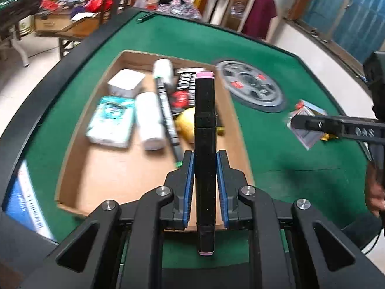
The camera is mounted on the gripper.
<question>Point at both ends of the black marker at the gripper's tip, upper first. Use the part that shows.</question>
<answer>x=205, y=78 and x=206, y=256</answer>
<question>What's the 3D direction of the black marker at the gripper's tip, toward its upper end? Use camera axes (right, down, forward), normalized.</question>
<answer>x=-0.01, y=-0.98, z=-0.21</answer>
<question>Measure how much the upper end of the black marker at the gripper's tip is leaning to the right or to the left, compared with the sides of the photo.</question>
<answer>0 degrees</answer>
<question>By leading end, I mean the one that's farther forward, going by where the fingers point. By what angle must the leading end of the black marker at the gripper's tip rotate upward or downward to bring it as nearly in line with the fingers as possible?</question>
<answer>Turn it down by 75 degrees</answer>
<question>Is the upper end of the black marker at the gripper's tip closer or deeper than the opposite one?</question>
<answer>Closer</answer>
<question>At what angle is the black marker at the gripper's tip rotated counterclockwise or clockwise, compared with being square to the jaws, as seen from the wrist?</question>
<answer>CCW by 1 degree</answer>
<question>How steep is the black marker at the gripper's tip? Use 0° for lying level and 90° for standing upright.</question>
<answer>46 degrees</answer>
